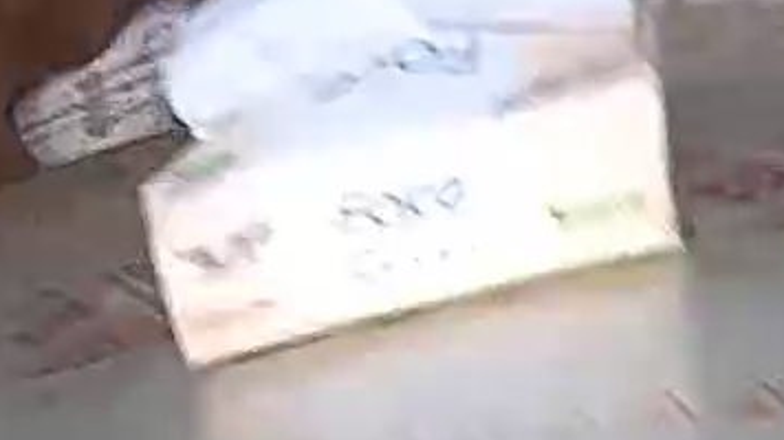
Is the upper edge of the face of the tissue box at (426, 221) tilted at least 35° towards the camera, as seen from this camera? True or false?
False.
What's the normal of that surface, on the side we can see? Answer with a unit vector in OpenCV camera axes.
[-0.13, 0.33, -0.94]
